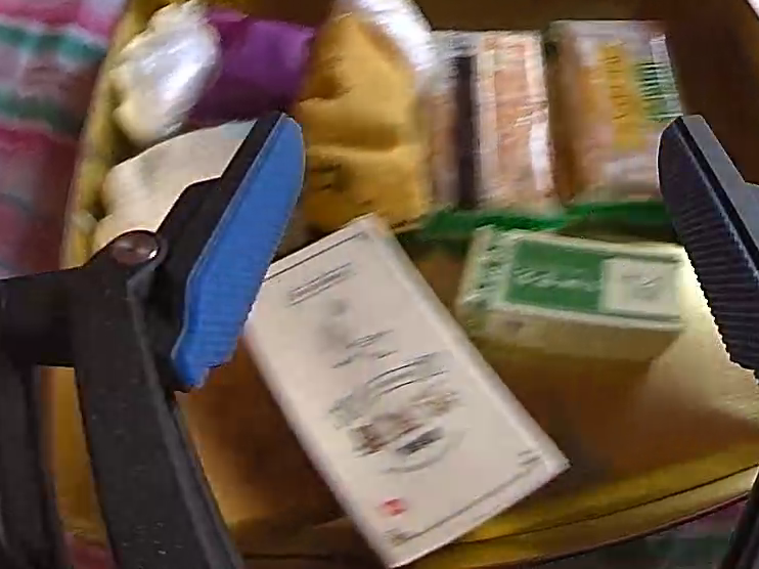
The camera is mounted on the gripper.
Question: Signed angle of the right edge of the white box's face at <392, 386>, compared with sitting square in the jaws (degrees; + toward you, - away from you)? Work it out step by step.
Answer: Normal (right, down, forward): (-0.14, -0.35, -0.93)
Line between the fingertips: (0.99, 0.04, -0.14)
Result: 1

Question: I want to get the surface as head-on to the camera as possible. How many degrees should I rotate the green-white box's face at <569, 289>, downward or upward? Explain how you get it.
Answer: Normal (right, down, forward): (-0.10, -0.38, -0.92)
Result: Turn it downward by 22 degrees

